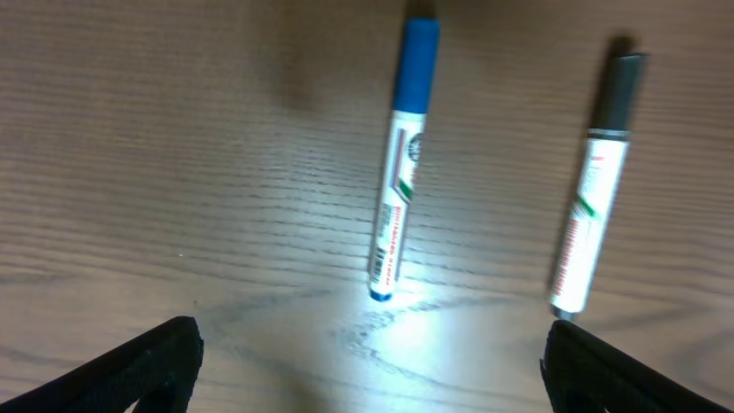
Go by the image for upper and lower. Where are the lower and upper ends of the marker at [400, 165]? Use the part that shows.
[377, 300] and [425, 17]
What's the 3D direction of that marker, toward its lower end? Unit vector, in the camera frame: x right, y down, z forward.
[-0.14, 0.94, 0.31]
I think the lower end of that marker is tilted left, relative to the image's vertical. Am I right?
yes
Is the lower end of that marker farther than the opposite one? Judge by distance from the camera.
yes
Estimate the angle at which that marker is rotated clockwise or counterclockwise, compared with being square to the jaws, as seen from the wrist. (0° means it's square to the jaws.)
clockwise by 7°
